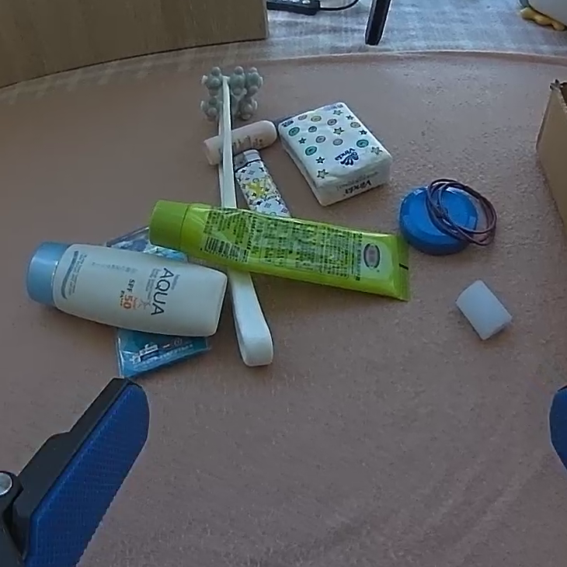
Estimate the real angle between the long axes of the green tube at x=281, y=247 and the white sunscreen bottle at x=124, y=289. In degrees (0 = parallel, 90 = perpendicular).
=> 20 degrees
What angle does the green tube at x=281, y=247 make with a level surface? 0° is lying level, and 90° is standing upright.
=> 19 degrees
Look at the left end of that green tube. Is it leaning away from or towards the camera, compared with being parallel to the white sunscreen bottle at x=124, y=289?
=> towards the camera
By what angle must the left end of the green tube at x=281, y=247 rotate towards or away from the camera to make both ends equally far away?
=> turn it 5 degrees away from the camera
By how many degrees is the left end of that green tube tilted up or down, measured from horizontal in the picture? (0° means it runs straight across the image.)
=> 11 degrees up
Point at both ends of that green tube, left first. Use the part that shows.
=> x=149, y=221 and x=413, y=272
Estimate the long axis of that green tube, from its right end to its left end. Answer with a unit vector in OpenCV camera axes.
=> (-0.98, -0.18, -0.10)
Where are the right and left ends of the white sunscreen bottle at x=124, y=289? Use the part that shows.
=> x=222, y=310 and x=28, y=265
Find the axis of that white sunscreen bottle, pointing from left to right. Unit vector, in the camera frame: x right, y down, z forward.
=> (0.95, 0.16, -0.25)
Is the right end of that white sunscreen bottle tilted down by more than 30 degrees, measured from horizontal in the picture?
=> no
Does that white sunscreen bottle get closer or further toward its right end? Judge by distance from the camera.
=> closer
